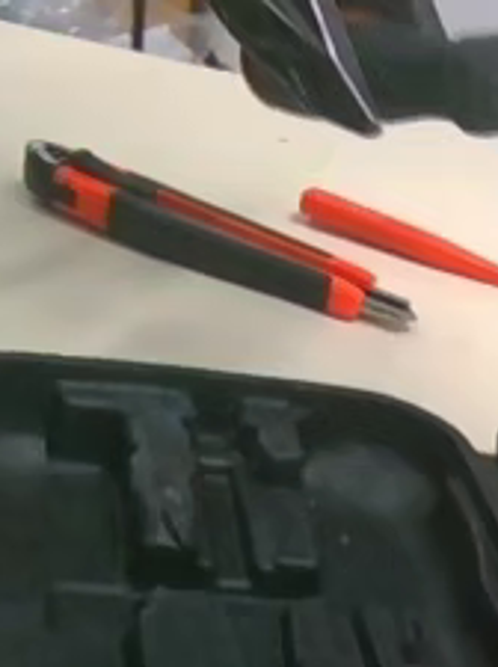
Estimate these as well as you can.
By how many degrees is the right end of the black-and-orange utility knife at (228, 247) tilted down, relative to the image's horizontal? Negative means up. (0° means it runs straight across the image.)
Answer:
20
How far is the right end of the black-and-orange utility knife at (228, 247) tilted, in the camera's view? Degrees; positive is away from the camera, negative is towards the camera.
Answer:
-15
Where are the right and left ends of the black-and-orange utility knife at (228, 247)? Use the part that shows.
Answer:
(414, 316) and (20, 169)
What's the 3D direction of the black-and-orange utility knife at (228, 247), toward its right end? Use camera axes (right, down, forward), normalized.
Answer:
x=0.93, y=0.30, z=-0.22
